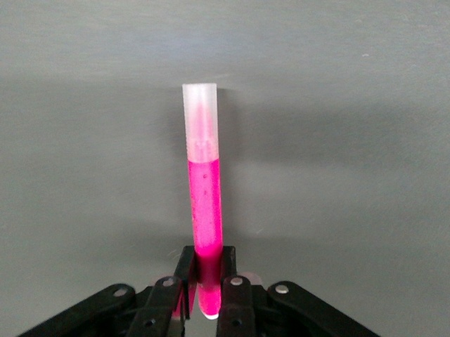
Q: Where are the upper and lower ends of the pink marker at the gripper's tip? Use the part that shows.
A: (200, 84) and (211, 319)
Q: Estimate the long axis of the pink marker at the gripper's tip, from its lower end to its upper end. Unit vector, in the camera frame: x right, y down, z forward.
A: (-0.03, -0.97, -0.23)
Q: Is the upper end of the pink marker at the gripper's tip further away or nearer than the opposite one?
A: nearer
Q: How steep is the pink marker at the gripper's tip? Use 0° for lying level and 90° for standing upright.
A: 7 deg
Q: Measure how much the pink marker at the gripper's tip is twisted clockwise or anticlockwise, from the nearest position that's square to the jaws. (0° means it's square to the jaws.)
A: 0 deg
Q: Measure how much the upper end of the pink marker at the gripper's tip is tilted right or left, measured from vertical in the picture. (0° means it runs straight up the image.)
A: left by 3 deg
